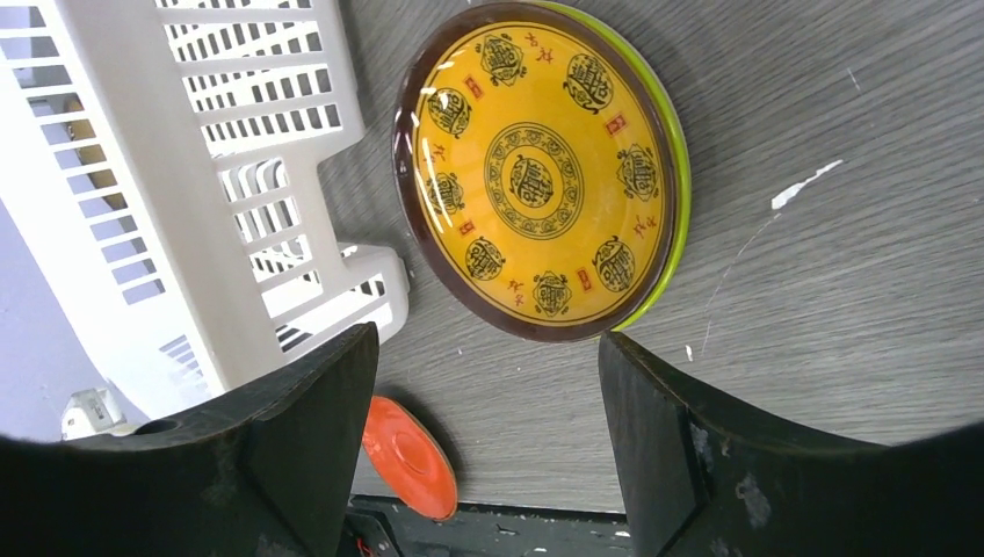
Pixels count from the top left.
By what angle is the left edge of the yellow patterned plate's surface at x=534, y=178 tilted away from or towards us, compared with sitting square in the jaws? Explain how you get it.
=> Normal (right, down, forward): (-0.60, 0.39, -0.70)
Line between the fingertips: (1.00, 0.01, -0.01)
Result: 36° away
